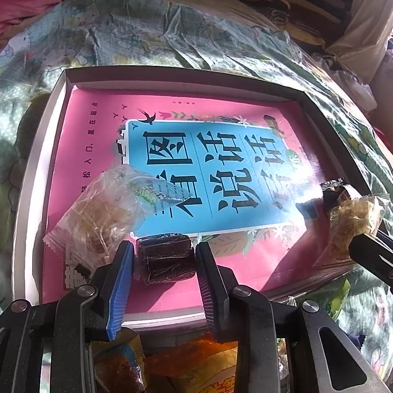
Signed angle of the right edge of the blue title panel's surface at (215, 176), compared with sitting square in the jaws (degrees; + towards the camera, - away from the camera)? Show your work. Normal (right, down, forward): [0.24, -0.51, -0.83]
Line between the fingertips: [0.99, 0.00, 0.14]
Result: -7
